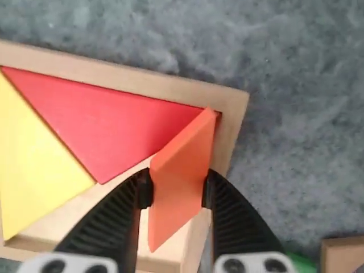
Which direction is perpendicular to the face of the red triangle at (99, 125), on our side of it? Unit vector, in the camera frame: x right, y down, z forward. x=-0.03, y=0.34, z=-0.94
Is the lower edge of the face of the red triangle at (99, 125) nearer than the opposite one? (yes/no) no
